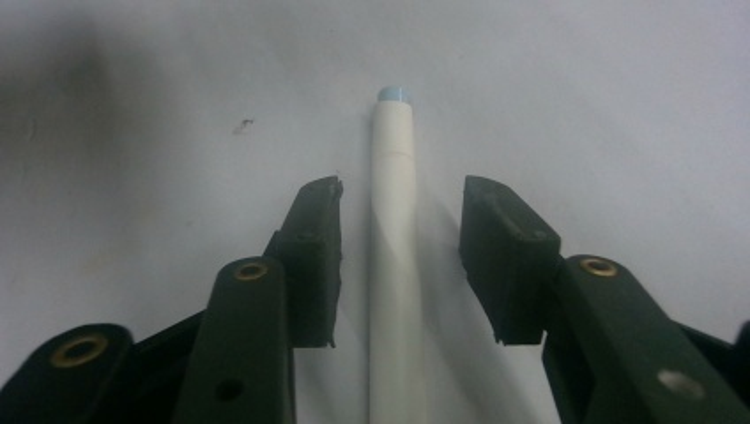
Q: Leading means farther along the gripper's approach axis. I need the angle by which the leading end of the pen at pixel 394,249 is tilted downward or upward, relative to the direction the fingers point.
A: 46° upward.
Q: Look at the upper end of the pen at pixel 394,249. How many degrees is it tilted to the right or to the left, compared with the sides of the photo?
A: 1° to the left.
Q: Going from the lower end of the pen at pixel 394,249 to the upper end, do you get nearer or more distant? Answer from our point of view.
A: More distant.
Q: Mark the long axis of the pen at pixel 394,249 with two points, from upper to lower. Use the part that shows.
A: 392,88 and 396,423
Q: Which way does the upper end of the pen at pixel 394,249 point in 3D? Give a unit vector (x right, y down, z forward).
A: [0.01, -0.90, 0.44]
